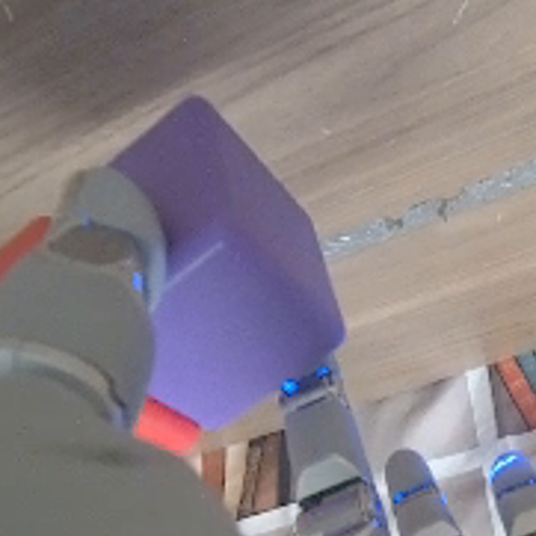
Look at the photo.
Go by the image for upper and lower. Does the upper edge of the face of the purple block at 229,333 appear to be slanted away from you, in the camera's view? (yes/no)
No.
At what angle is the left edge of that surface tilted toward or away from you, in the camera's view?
8 deg toward me.
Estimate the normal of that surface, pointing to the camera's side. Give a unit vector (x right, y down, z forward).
(0.14, 0.56, -0.82)
